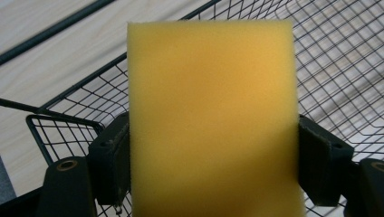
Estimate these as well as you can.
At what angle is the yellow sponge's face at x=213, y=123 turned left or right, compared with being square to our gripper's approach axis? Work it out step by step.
Normal (right, down, forward): [0.04, 0.01, -1.00]
Fingers: [0.00, -0.30, 0.95]
Result: Right by 3 degrees.
